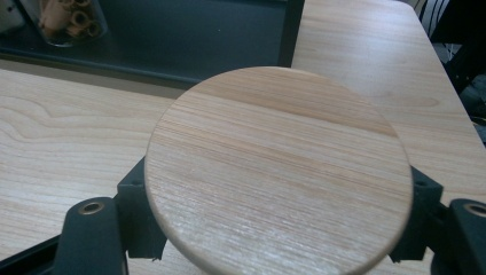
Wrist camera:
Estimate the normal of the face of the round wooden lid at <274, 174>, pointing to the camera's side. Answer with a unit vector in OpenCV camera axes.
[0.02, -0.63, -0.78]
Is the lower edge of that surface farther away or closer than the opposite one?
Closer
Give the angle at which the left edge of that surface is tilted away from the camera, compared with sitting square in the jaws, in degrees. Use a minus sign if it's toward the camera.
0
